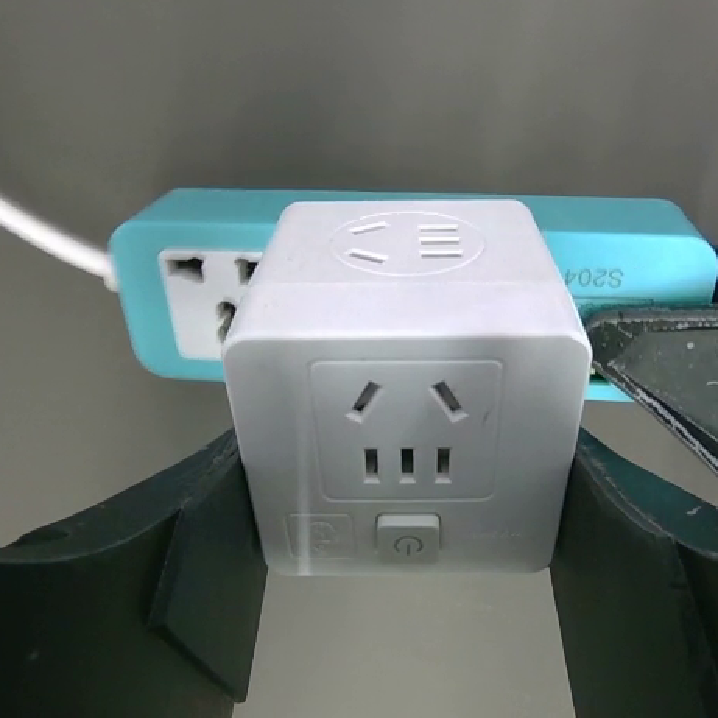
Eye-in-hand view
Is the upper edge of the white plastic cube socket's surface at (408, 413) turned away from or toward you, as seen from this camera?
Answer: toward me
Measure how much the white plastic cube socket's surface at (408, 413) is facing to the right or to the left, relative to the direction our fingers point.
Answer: 4 degrees to the right
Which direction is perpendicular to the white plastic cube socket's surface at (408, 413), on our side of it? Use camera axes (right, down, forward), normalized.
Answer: (-0.01, 0.49, -0.87)
